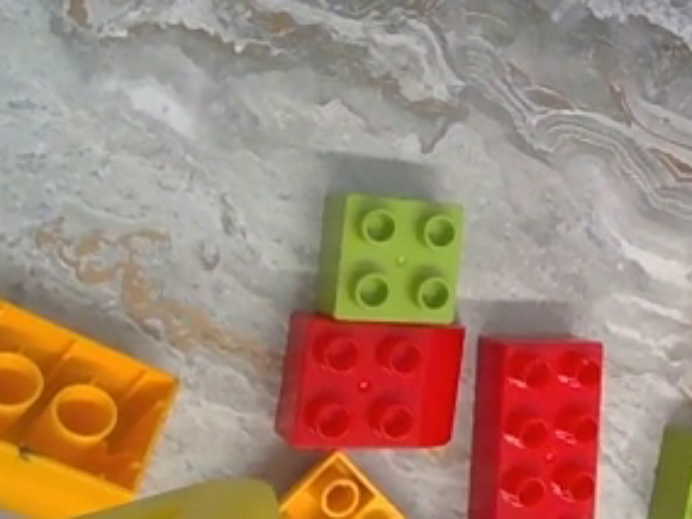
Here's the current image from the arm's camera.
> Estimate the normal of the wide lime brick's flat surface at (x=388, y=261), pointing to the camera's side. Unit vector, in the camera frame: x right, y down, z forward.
[0.25, 0.05, -0.97]
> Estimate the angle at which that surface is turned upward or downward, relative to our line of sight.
down by 3°
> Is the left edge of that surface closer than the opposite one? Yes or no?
yes
